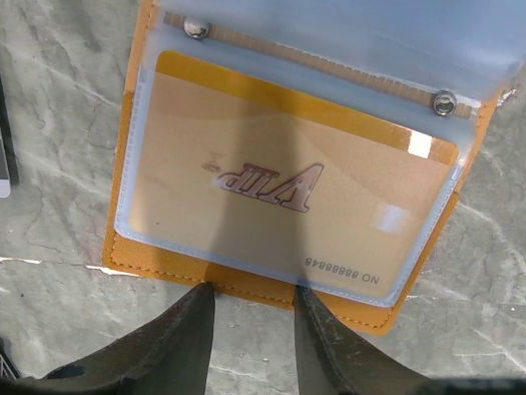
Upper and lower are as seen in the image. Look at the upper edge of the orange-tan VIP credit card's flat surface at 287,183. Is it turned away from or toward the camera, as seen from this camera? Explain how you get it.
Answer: Normal (right, down, forward): x=-0.03, y=0.37, z=-0.93
Result: Toward
